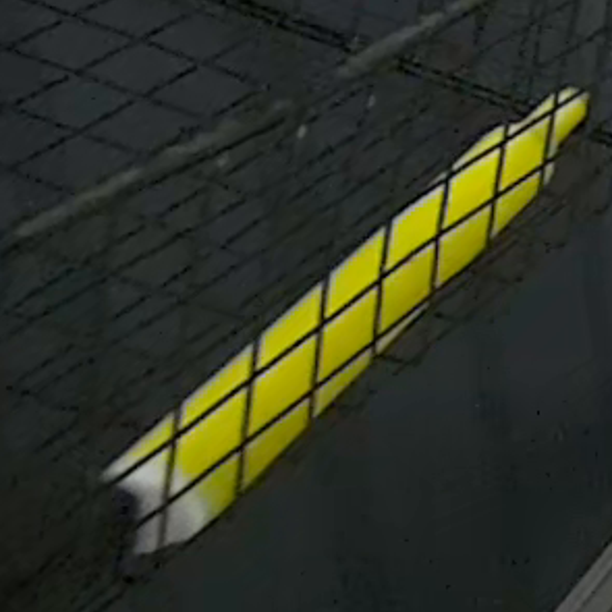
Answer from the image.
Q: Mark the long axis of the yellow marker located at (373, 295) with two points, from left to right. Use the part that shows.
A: (111, 537) and (586, 98)
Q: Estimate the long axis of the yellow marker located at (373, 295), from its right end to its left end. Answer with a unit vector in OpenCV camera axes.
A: x=-0.50, y=0.55, z=-0.66
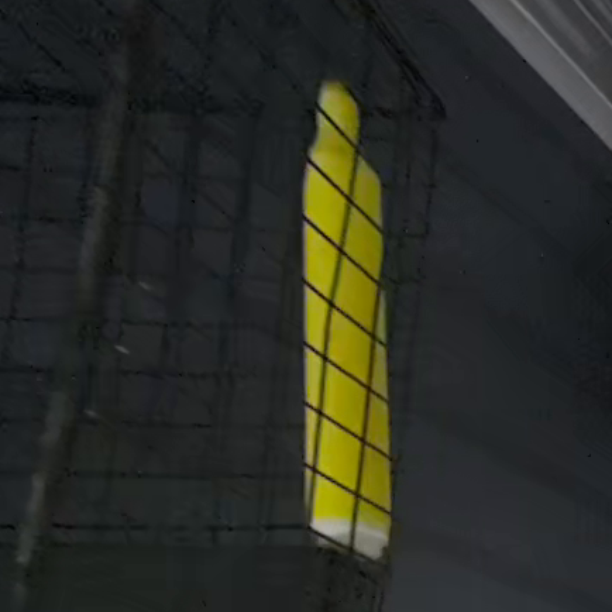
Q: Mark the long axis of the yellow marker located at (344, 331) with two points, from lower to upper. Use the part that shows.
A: (348, 555) and (339, 83)
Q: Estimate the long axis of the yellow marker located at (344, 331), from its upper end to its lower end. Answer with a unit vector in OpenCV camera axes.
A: x=-0.09, y=0.81, z=-0.58
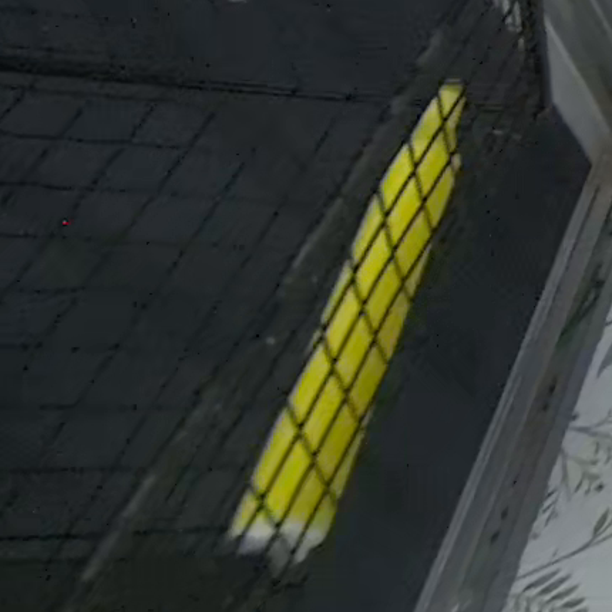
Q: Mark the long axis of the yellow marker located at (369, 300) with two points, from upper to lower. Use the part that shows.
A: (455, 83) and (268, 560)
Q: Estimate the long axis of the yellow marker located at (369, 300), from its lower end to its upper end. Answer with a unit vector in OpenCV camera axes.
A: x=0.20, y=-0.82, z=0.54
